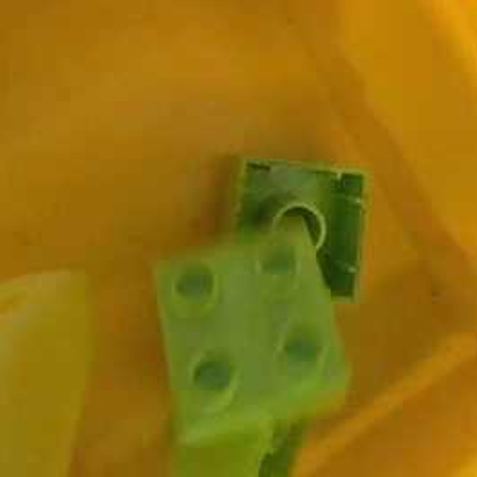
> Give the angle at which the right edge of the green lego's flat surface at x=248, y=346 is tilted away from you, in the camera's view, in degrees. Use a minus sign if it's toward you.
4
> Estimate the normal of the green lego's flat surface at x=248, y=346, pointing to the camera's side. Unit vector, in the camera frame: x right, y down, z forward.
x=0.05, y=-0.17, z=-0.98
